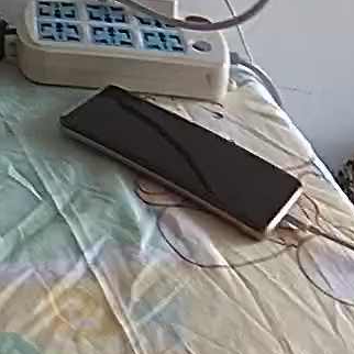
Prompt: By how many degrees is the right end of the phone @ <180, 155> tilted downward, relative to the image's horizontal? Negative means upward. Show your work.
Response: Ends: right <288, 218>; left <68, 98>
Result: 29

